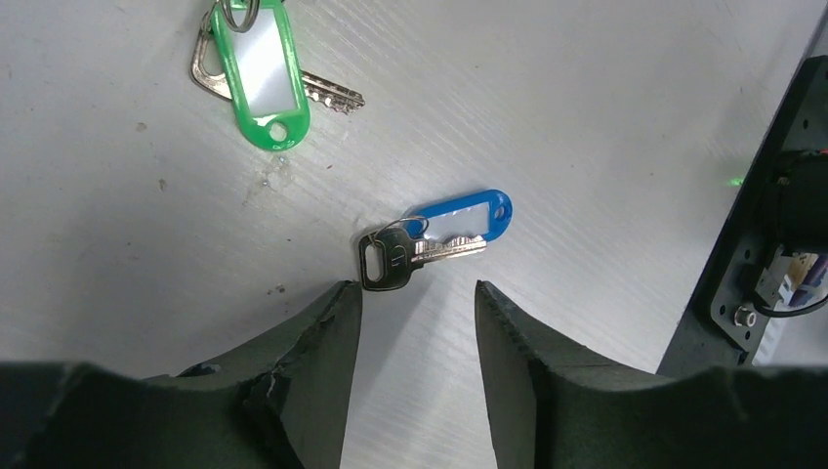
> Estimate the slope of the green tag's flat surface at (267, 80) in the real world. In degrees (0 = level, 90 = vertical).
2°
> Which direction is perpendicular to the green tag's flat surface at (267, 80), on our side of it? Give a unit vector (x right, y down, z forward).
[0.42, 0.12, -0.90]
